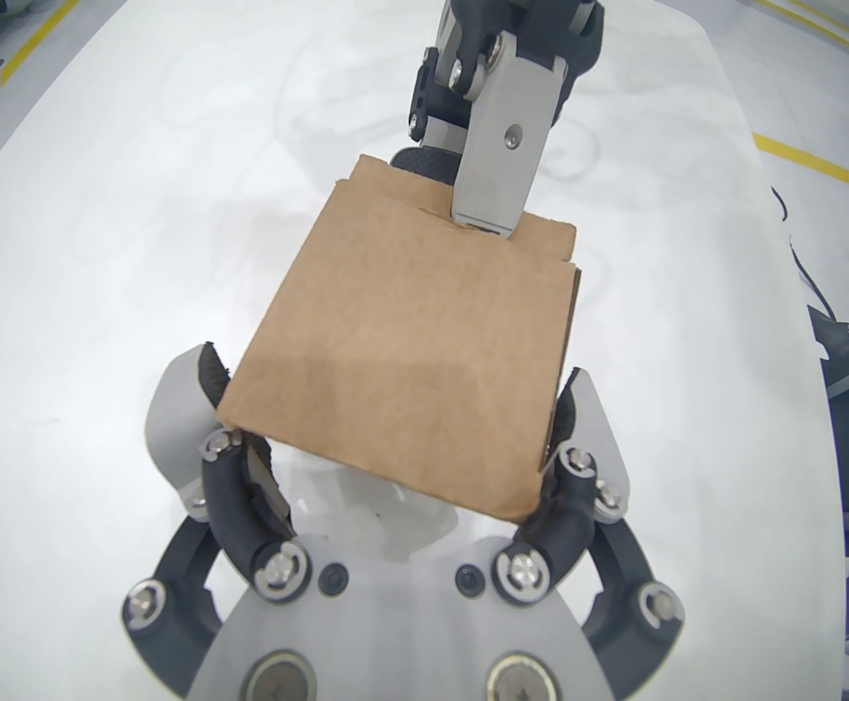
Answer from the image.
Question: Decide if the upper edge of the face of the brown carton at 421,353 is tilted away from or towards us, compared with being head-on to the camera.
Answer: away

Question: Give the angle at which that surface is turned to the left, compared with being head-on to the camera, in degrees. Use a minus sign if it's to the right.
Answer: -9

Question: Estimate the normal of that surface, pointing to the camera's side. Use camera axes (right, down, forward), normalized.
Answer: [0.15, -0.30, -0.94]

